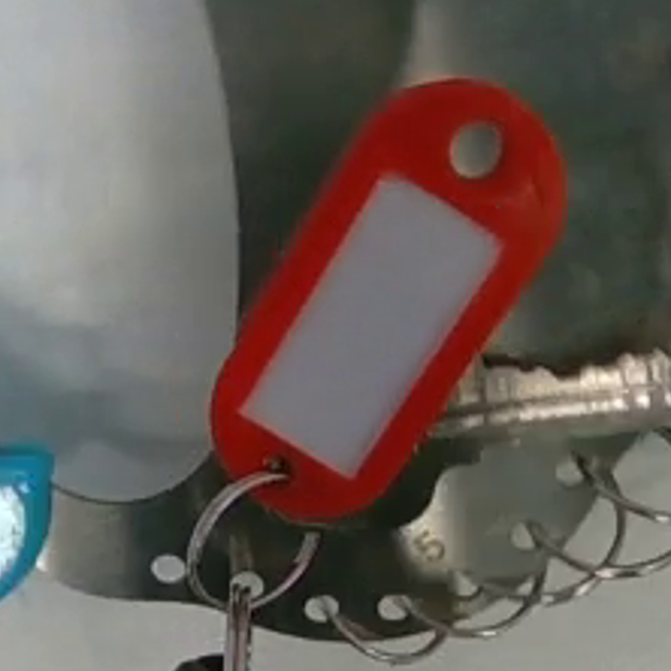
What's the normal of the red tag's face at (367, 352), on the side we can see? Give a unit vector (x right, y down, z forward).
(-0.08, 0.30, -0.95)
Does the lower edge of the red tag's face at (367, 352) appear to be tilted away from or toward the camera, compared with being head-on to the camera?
away from the camera
